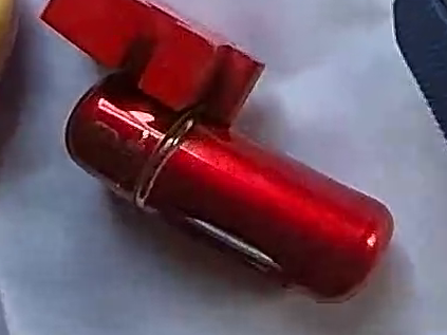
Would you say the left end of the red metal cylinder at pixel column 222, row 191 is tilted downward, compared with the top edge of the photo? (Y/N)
N
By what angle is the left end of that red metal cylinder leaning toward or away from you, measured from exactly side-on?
4° away
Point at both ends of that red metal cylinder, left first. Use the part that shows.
column 73, row 109 and column 378, row 259
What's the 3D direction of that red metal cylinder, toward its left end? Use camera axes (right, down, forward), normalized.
x=-0.88, y=-0.47, z=0.08
